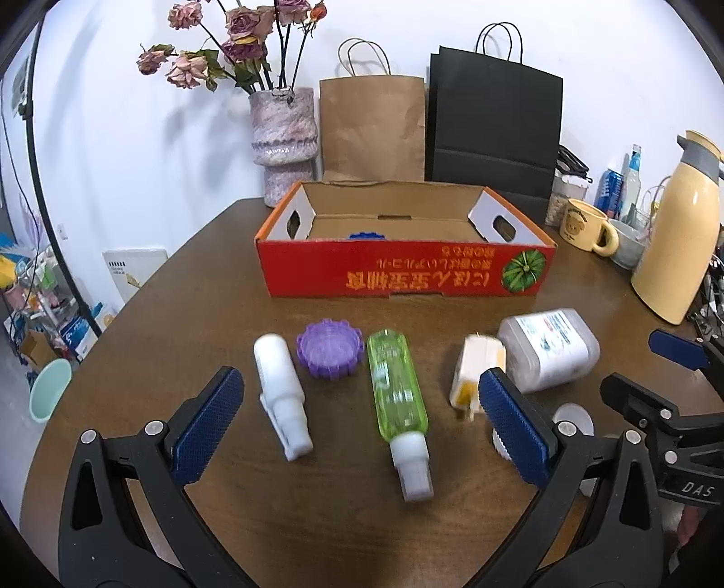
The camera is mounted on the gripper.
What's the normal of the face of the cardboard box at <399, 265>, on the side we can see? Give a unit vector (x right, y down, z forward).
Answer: (0.02, 0.65, -0.76)
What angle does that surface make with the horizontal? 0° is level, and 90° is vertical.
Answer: 87 degrees
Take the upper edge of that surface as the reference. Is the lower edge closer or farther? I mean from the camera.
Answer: farther
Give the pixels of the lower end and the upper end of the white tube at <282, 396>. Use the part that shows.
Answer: <300, 458> and <268, 334>
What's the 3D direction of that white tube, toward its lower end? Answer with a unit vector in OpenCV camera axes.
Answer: (0.37, 0.68, -0.64)
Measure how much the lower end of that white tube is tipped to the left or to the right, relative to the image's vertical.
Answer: 15 degrees to the right
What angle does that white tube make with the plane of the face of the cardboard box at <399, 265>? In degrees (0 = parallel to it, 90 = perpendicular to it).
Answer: 69 degrees
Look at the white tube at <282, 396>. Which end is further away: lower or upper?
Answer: the upper end
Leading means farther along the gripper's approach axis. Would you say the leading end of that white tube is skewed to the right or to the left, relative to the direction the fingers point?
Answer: to the left
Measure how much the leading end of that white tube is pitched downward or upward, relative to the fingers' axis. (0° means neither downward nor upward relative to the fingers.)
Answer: 29 degrees upward
